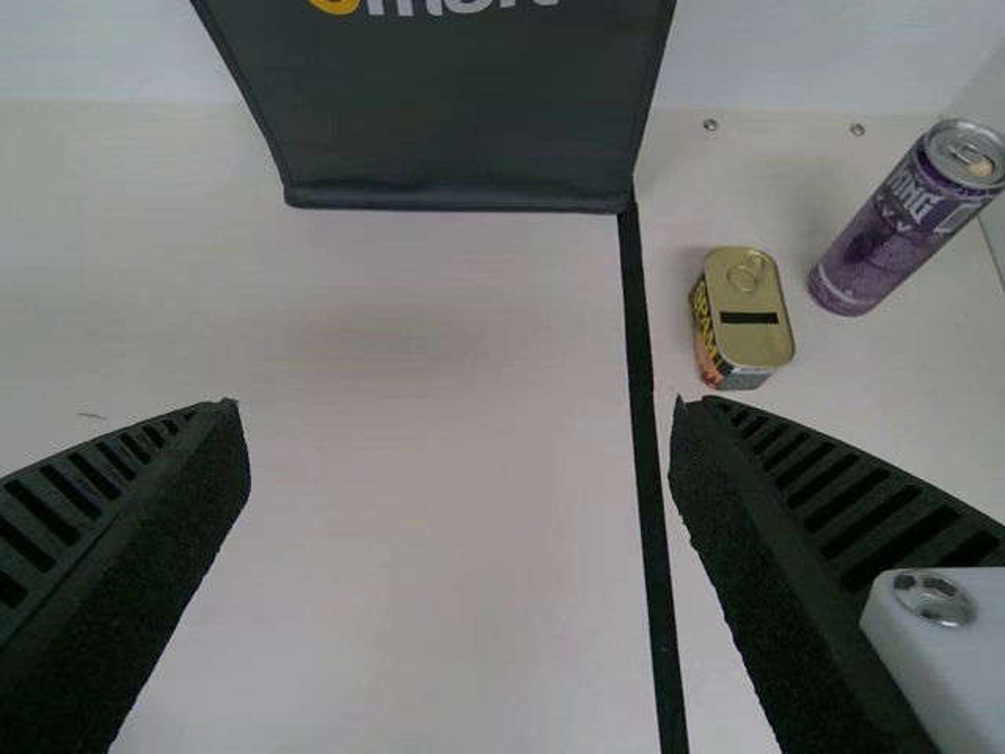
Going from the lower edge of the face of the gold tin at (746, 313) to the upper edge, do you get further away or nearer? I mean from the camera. Further away.
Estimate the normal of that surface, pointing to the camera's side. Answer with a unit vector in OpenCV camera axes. x=-0.04, y=-0.42, z=-0.91
